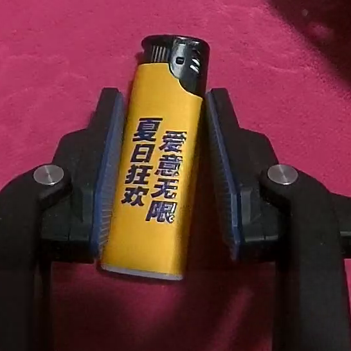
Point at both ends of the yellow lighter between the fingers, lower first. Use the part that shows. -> (143, 277) and (177, 35)
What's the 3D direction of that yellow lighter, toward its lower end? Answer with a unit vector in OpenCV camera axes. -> (-0.12, 0.97, -0.19)
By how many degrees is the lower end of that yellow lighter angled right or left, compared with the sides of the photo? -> 8° left
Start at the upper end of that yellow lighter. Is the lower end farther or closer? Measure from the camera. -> closer
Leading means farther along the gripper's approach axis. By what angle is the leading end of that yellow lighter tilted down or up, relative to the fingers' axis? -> 40° up
